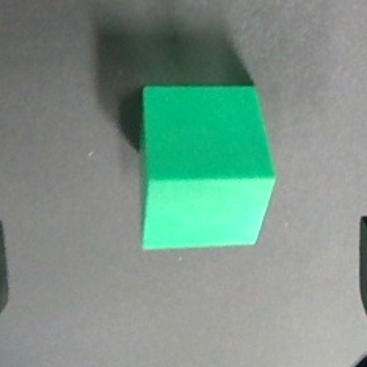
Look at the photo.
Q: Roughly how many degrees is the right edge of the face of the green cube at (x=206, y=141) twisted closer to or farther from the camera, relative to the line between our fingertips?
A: 7° farther from the camera
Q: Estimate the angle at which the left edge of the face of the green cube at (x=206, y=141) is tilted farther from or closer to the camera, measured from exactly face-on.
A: 7° closer to the camera
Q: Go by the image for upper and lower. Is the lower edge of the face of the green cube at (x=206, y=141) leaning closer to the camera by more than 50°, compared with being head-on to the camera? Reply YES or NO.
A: NO
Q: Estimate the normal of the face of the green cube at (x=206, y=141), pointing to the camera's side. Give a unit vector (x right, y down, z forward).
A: (0.07, -0.54, -0.84)
